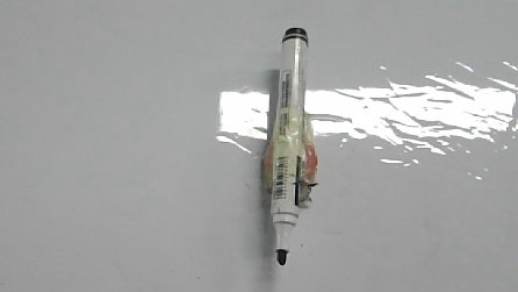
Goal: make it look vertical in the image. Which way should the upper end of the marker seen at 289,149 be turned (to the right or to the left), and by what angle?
Turn it 2° to the left.
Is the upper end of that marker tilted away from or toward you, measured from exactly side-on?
Away from me.
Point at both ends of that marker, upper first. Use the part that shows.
294,28 and 284,264
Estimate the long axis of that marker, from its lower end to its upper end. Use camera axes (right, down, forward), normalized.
[0.05, -0.93, 0.38]
